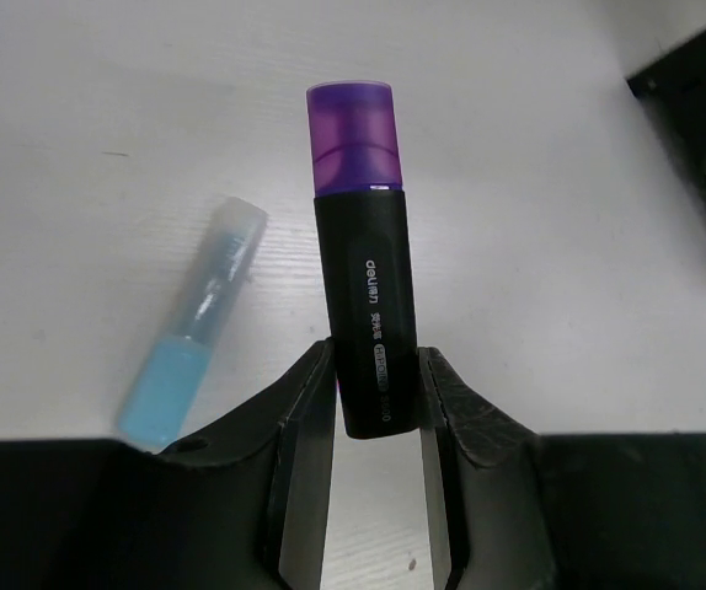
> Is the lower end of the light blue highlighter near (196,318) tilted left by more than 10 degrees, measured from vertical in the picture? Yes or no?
yes
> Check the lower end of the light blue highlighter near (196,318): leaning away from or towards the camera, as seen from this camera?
towards the camera
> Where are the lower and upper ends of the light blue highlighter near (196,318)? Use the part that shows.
(140,445) and (247,202)
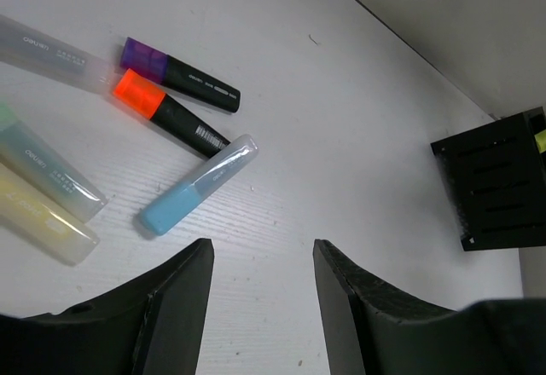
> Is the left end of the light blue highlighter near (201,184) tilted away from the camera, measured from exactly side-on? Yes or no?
no
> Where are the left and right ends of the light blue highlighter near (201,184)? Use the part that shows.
(146,228) and (254,141)
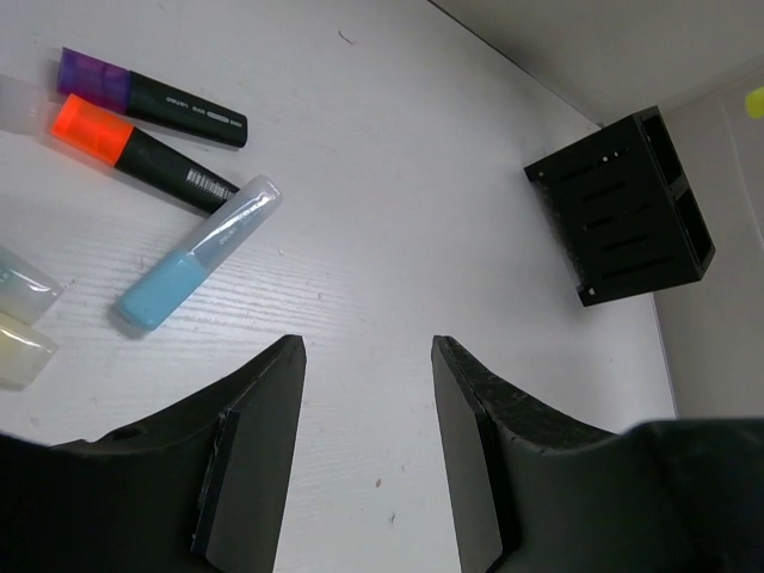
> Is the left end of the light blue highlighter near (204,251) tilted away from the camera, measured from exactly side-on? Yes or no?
no
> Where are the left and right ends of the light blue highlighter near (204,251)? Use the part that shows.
(127,321) and (275,186)
